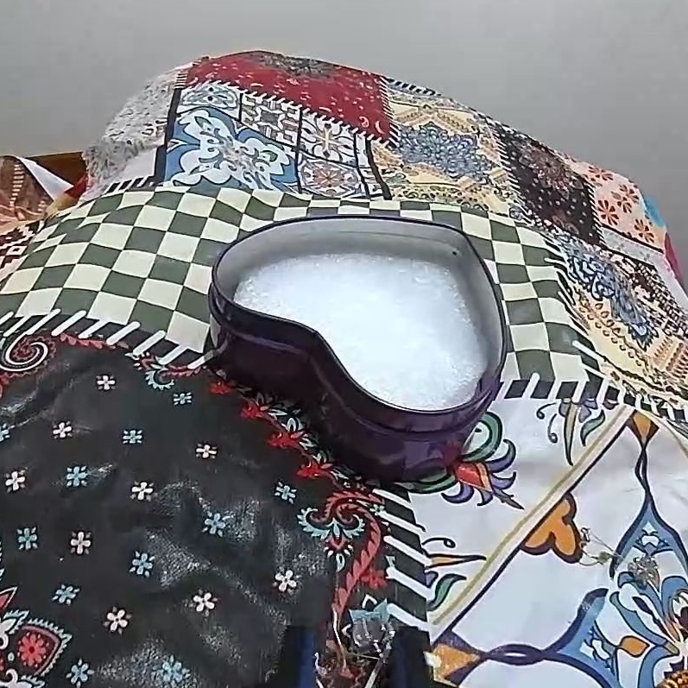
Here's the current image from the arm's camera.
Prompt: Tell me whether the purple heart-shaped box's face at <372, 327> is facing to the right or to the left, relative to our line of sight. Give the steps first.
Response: Normal (right, down, forward): x=0.18, y=-0.71, z=-0.68
Result: to the right

